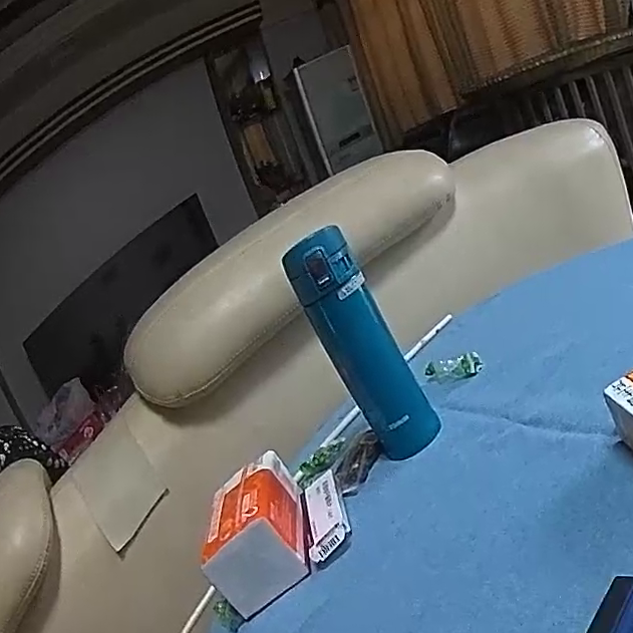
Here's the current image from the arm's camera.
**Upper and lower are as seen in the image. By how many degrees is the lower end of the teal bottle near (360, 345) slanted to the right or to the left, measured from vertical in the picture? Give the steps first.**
Ends: lower (420, 451); upper (308, 235)
Result: 27° right

